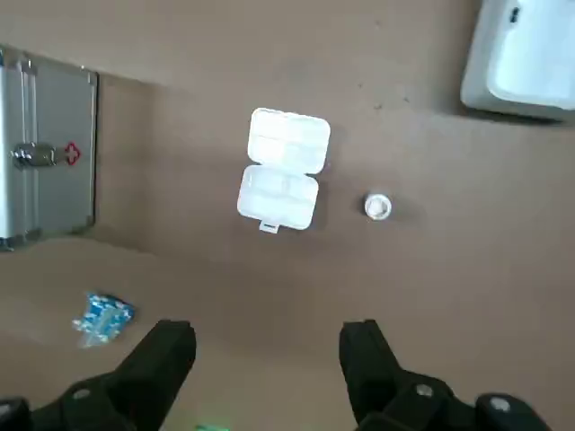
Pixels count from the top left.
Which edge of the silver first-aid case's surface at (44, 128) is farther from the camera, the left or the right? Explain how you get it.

Normal (right, down, forward): x=0.97, y=0.20, z=-0.16
Result: The right edge

